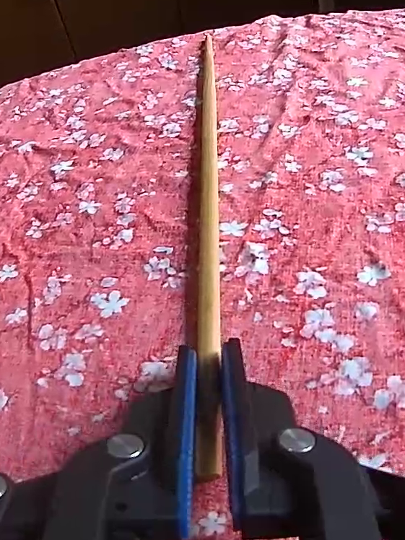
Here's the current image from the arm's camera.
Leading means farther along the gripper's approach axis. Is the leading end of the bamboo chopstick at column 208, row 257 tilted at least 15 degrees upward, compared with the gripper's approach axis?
yes
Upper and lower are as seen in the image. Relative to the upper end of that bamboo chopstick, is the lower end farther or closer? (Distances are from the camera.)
closer
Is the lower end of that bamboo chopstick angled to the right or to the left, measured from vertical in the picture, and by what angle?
0 degrees
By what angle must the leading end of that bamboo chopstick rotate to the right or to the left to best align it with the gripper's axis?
0 degrees
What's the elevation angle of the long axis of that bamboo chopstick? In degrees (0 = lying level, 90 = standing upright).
1 degree
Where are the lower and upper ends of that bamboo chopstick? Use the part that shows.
column 209, row 479 and column 207, row 34
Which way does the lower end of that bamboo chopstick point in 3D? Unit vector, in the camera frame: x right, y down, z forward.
x=0.00, y=0.79, z=-0.62
